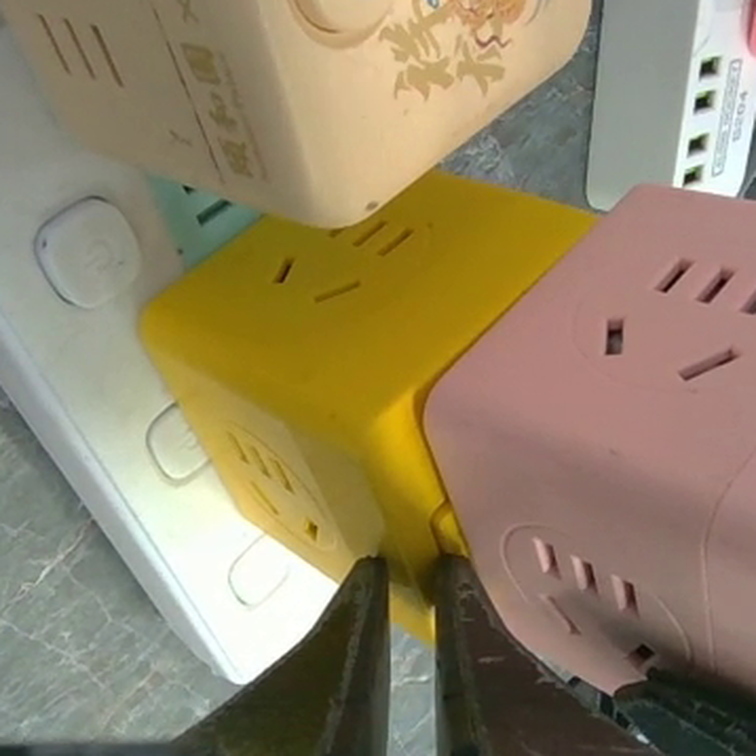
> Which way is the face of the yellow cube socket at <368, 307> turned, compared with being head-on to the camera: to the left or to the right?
to the left
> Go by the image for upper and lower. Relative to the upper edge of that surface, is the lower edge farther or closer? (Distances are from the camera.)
closer
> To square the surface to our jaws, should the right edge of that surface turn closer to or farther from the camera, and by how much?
turn it farther from the camera by 15°
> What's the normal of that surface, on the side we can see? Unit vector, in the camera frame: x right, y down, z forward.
(-0.29, -0.67, -0.68)
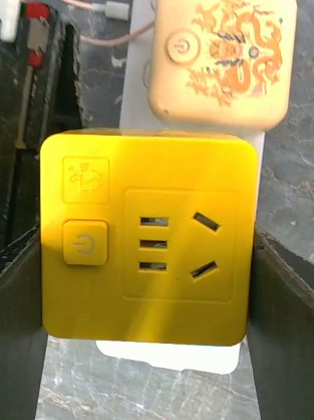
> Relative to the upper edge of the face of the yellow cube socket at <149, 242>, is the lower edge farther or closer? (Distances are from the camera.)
farther
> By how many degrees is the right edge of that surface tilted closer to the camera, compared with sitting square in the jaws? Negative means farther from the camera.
1
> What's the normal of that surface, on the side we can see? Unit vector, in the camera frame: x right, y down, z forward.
(-0.01, 0.22, -0.98)
